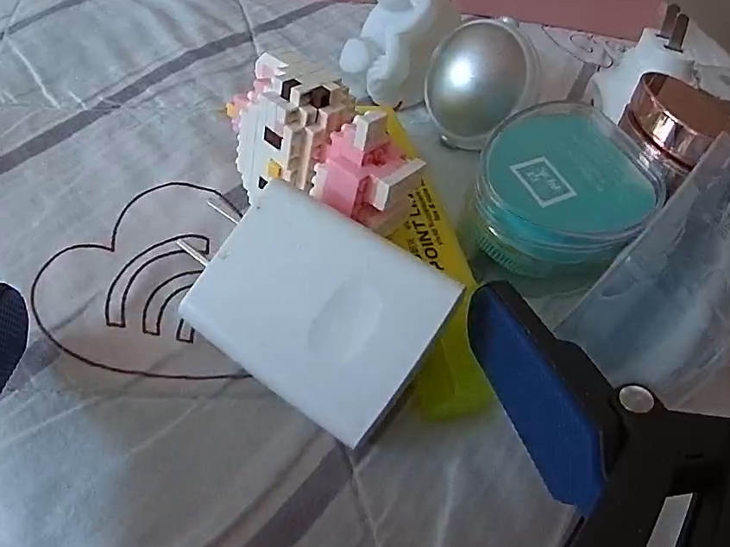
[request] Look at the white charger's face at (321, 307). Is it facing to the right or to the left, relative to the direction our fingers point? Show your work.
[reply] Normal (right, down, forward): [-0.24, -0.08, -0.97]
Fingers: [-0.22, -0.50, 0.84]
Result: to the left
